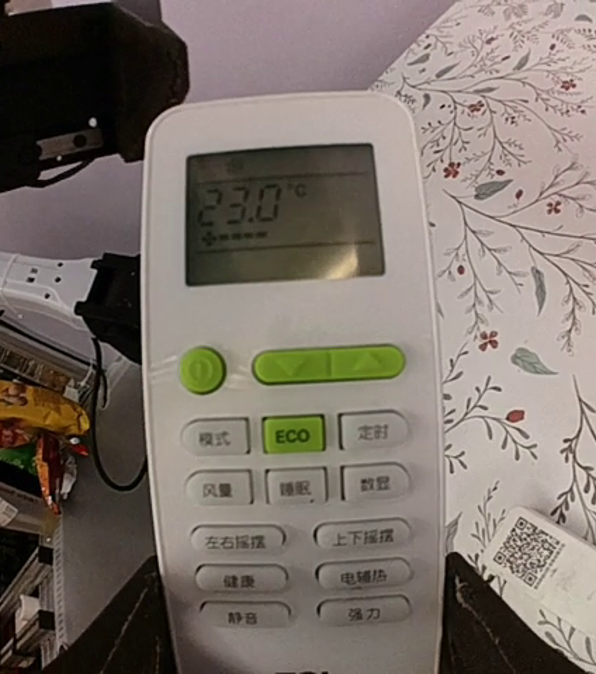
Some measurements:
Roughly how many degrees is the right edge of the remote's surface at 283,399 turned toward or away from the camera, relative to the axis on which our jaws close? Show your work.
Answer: Normal (right, down, forward): (-0.03, -0.06, -1.00)
Line between the fingertips: (1.00, -0.02, -0.01)
Result: 1 degree toward the camera
